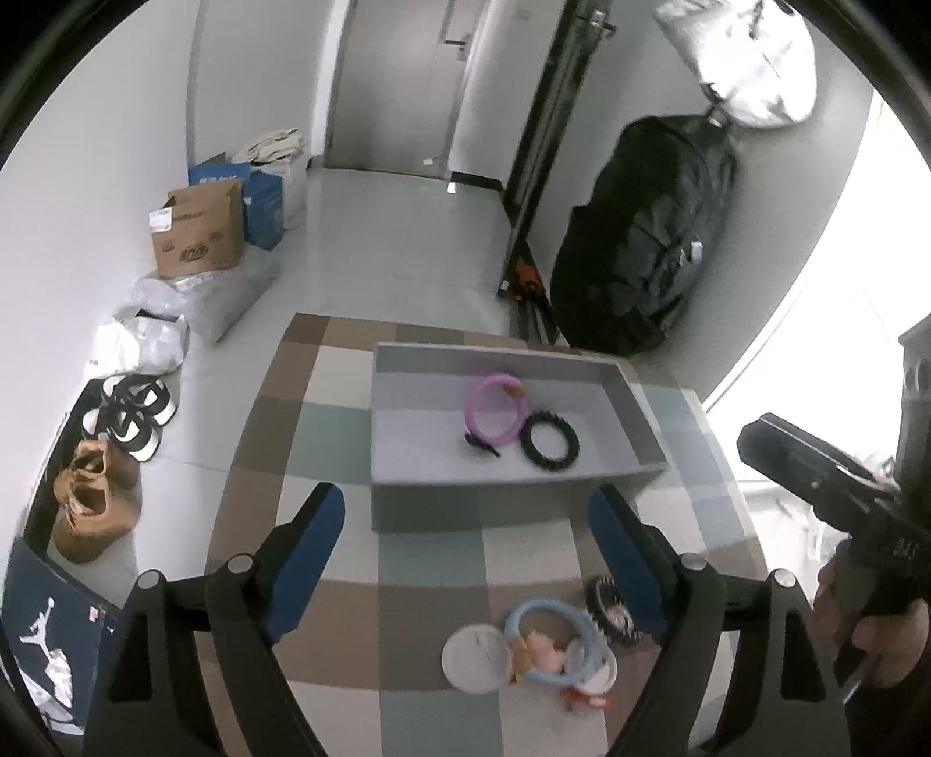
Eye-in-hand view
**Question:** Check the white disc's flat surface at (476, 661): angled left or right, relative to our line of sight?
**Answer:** right

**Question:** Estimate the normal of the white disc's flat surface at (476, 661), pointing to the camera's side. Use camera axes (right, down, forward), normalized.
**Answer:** [0.26, -0.69, -0.68]

